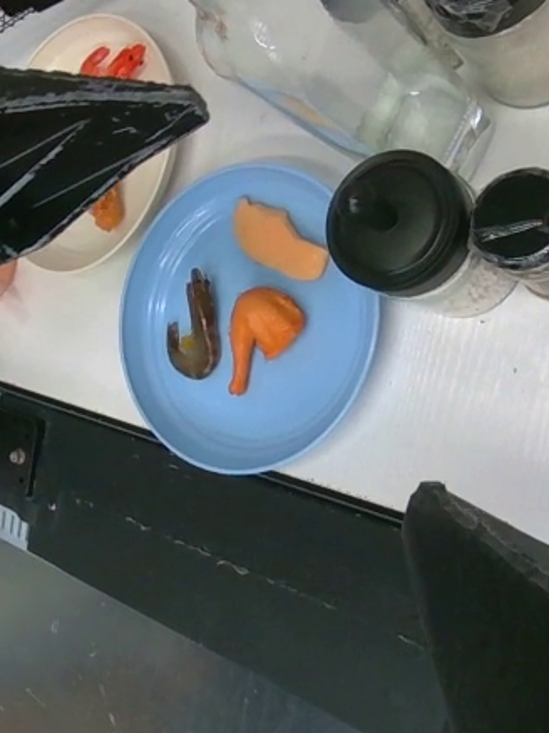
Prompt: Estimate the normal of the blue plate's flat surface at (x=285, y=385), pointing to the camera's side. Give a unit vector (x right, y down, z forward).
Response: [-0.52, -0.06, -0.85]

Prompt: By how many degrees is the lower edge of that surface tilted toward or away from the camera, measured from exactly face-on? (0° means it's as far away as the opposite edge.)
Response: toward the camera by 3°

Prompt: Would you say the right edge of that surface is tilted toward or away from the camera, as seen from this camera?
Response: toward the camera

